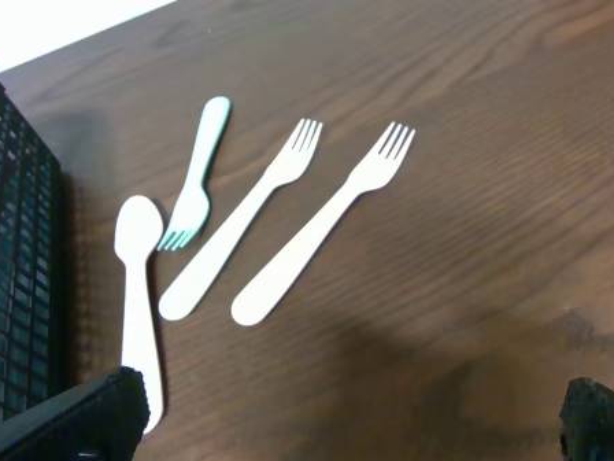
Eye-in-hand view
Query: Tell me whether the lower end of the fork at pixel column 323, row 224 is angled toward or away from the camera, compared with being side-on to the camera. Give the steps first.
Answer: Ends: lower column 234, row 320; upper column 412, row 129
Axis, upper to lower (right, down, forward): x=-0.65, y=0.69, z=-0.31
Result: toward the camera
